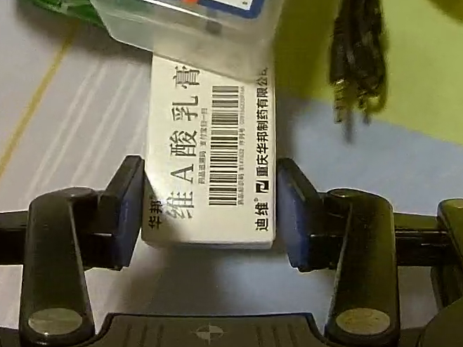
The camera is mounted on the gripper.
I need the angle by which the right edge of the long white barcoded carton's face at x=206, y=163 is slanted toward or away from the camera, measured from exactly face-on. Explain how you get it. Normal (right, down, forward): [-0.05, -0.21, -0.98]
Result: 6 degrees toward the camera.
